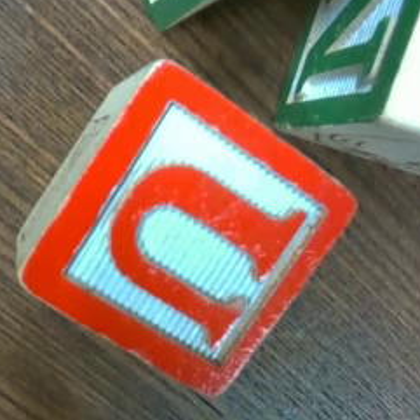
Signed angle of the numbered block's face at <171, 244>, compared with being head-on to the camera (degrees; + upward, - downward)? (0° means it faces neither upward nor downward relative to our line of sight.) -10
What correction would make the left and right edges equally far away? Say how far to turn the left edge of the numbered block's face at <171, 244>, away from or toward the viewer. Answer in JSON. {"turn": "away", "degrees": 15}
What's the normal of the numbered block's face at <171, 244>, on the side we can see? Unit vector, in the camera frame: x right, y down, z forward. [0.32, 0.12, -0.94]
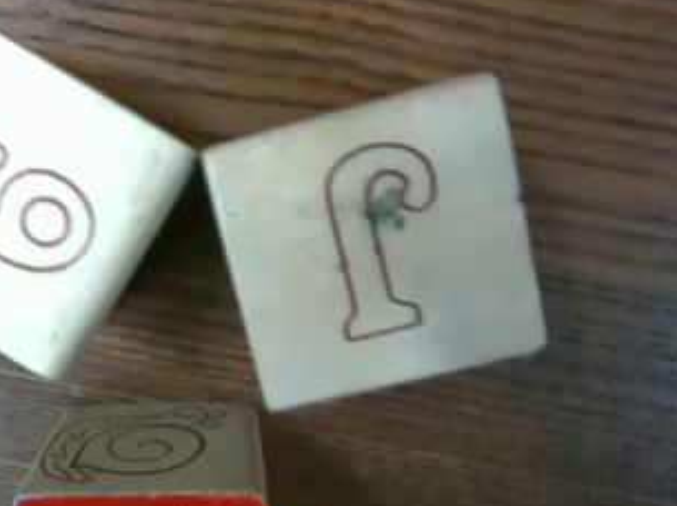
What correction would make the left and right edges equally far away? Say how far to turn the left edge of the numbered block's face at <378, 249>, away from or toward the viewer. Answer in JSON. {"turn": "away", "degrees": 11}
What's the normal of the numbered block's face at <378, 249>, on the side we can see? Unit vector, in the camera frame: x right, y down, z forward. [0.13, 0.14, -0.98]
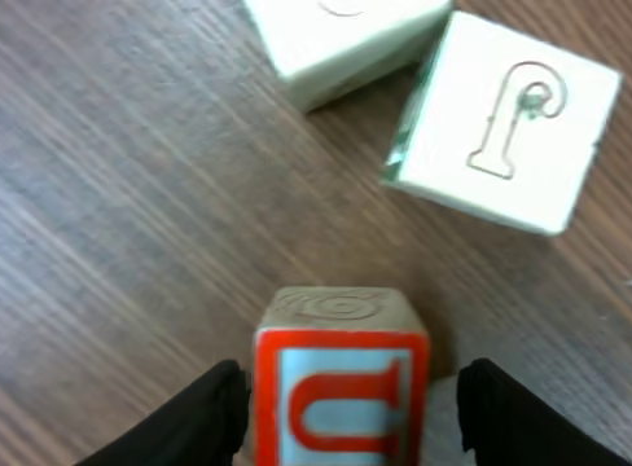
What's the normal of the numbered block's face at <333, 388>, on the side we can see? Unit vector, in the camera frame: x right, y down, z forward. [-0.06, 0.11, -0.99]
